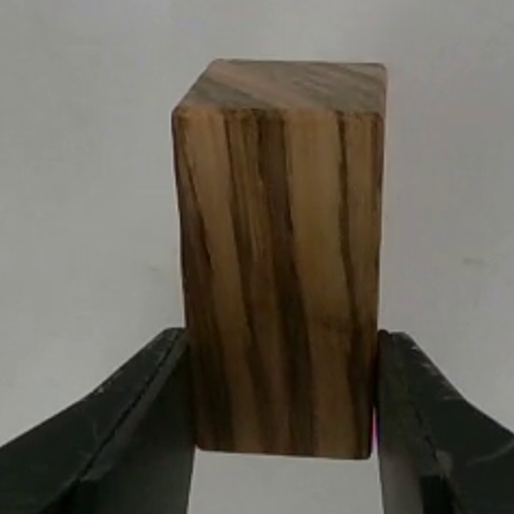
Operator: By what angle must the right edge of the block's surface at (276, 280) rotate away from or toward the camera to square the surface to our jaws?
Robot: turn it 4° away from the camera
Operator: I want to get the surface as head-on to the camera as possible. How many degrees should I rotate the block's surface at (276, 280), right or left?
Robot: turn it 7° right
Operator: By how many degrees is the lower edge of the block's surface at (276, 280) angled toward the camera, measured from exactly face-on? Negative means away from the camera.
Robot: -28
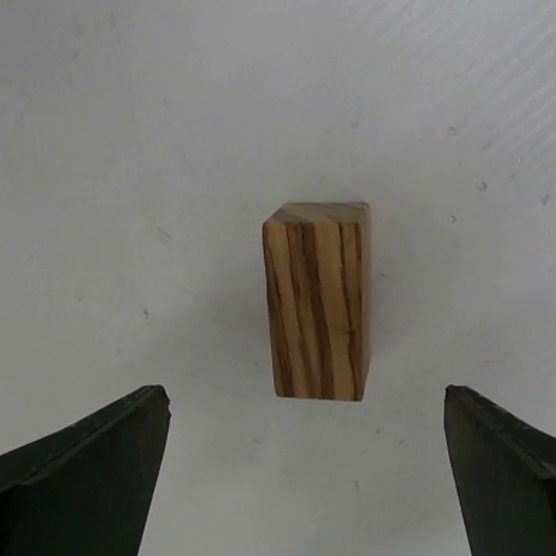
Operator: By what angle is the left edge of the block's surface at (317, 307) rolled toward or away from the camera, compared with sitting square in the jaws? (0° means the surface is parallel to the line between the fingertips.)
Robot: 10° away
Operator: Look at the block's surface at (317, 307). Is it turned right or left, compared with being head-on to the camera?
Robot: left
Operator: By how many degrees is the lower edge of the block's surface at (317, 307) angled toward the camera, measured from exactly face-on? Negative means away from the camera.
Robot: -22
